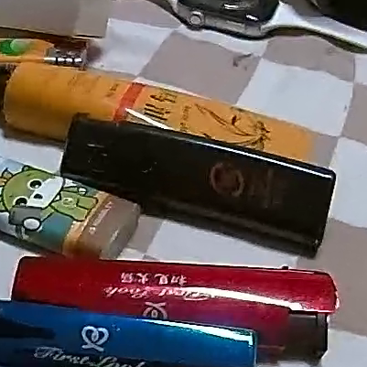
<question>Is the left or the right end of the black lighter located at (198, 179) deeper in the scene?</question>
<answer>left</answer>
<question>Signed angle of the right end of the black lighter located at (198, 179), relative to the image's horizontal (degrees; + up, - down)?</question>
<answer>-17</answer>
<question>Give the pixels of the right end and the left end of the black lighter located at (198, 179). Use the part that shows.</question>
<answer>(328, 221) and (65, 143)</answer>
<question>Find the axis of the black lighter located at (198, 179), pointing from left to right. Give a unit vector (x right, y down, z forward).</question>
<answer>[0.95, 0.27, -0.16]</answer>
